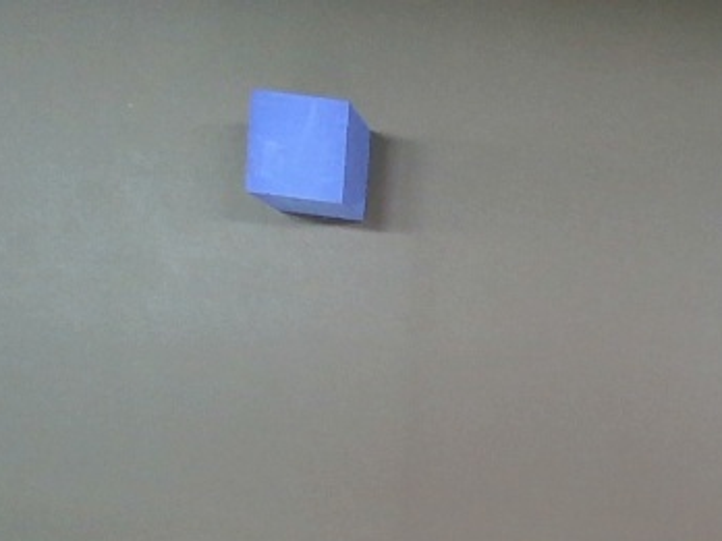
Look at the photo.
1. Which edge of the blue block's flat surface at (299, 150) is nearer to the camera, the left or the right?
right
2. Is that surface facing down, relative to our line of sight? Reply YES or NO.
NO
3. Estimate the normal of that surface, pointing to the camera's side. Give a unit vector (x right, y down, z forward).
[-0.20, -0.08, -0.98]
